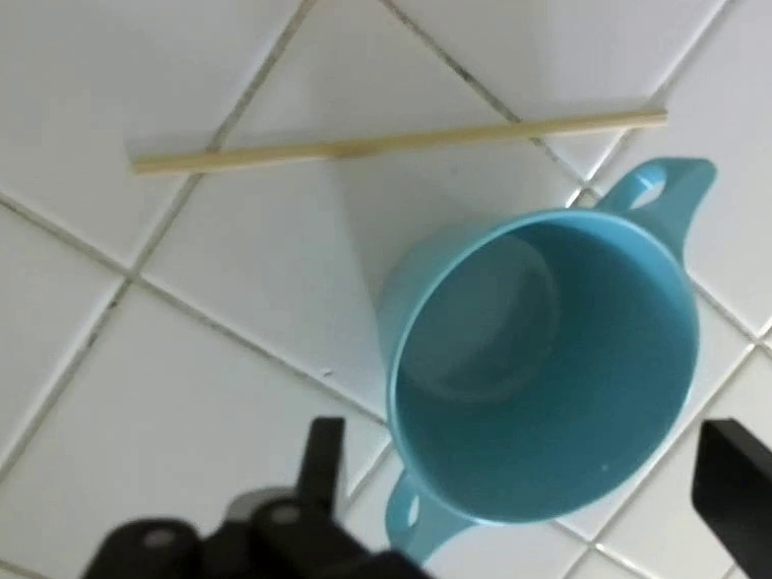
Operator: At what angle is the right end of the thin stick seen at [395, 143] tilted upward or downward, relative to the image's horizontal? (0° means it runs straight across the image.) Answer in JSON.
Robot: {"direction": "up", "degrees": 6}
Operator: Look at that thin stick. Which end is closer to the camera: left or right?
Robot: Left.
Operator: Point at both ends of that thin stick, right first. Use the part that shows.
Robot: [665, 116] and [133, 170]
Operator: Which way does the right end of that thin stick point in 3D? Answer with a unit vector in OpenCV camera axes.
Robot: [0.96, -0.14, 0.25]
